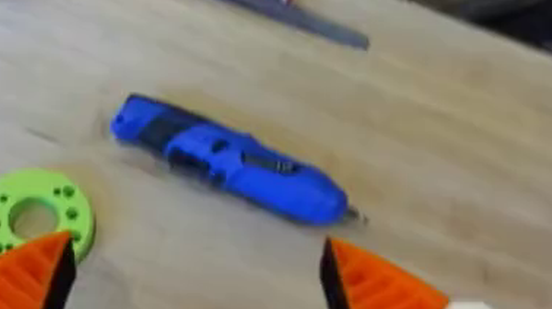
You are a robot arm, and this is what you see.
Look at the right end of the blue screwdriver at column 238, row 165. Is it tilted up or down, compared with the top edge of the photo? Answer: down
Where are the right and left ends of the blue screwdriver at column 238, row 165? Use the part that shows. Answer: column 363, row 220 and column 116, row 111
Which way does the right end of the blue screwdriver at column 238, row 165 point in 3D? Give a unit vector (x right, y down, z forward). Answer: [0.91, 0.41, 0.03]
